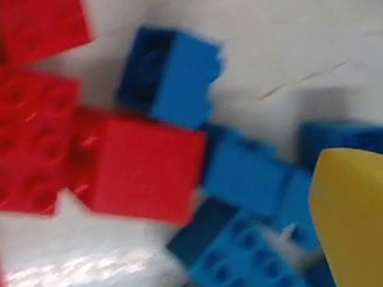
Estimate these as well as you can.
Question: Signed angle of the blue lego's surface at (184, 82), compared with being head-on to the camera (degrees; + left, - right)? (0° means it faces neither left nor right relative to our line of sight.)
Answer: -32

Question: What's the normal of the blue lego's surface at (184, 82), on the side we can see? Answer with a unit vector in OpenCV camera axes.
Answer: x=0.54, y=0.20, z=-0.82

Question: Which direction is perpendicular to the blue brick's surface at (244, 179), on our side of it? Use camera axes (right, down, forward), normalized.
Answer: x=0.52, y=0.20, z=-0.83

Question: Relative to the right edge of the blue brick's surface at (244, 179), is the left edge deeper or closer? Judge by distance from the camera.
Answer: Closer.

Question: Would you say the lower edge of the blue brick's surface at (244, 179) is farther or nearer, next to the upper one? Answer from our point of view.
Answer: Farther.

